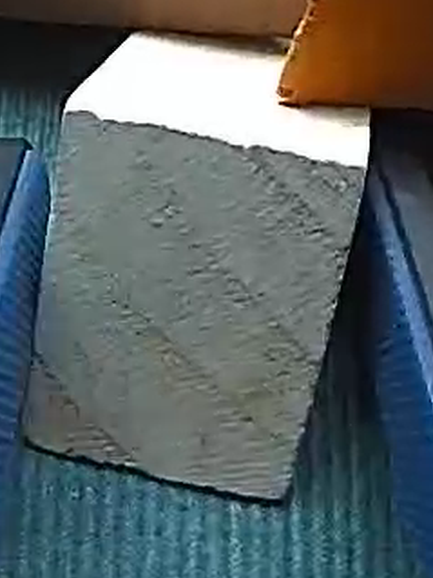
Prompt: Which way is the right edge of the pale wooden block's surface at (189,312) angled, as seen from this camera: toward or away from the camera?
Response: toward

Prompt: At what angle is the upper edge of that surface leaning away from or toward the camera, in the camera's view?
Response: toward by 23 degrees

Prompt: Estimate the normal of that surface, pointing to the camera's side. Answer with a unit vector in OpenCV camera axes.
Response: (-0.15, 0.37, -0.92)

